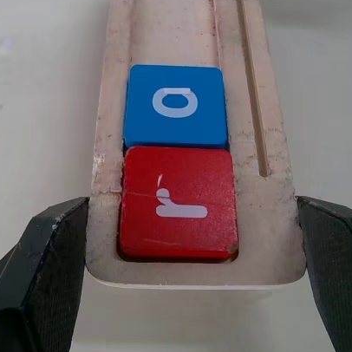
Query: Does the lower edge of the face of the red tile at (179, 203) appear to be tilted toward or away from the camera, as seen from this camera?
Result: toward
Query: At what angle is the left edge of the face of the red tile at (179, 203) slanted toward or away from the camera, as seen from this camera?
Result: toward by 5°
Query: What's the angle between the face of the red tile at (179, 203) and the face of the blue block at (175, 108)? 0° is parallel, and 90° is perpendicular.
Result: 3°
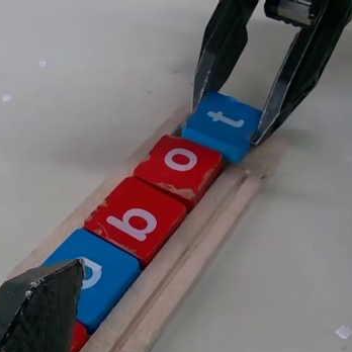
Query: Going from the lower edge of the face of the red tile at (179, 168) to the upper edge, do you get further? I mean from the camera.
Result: yes
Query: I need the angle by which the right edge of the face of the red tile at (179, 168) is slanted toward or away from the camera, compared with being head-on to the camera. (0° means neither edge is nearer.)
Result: away by 3°
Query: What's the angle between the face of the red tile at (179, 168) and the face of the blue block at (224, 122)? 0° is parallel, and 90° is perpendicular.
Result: 5°
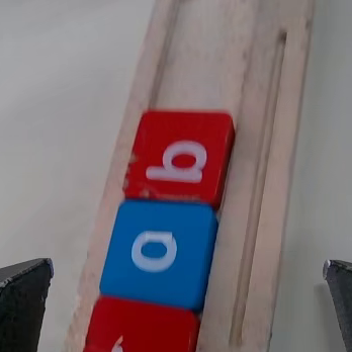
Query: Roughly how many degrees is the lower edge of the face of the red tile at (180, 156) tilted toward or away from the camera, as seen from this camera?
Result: toward by 30°
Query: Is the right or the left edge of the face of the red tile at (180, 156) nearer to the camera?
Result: right
